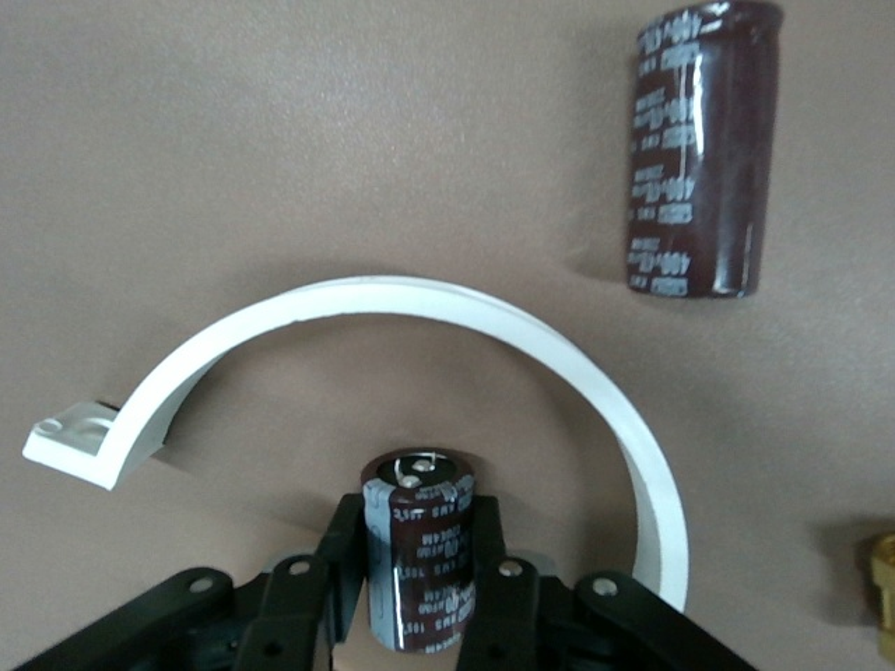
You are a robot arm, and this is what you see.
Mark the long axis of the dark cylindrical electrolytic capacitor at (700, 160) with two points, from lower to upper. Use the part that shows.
(692, 297) and (710, 2)
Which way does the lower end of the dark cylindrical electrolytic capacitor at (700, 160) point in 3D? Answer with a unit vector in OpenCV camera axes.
x=0.01, y=0.99, z=0.16
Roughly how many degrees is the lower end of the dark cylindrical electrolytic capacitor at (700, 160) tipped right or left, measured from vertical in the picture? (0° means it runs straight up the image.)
4 deg left.
